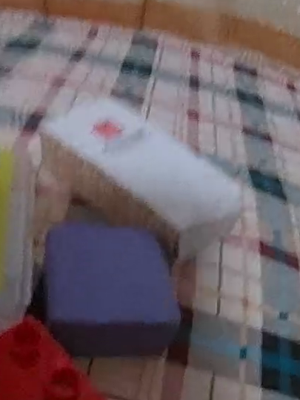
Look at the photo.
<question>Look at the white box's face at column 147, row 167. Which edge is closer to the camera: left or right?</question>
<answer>The left edge.</answer>
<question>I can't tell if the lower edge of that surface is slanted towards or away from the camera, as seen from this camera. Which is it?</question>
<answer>Towards the camera.</answer>
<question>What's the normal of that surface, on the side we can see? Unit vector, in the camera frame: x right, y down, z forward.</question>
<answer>x=0.20, y=-0.73, z=-0.66</answer>
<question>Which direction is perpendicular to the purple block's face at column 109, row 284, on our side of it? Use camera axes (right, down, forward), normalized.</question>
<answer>x=0.25, y=-0.74, z=-0.62</answer>
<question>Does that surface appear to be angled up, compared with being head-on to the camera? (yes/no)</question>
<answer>Yes.</answer>
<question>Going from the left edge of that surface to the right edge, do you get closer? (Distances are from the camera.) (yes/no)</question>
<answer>No.</answer>
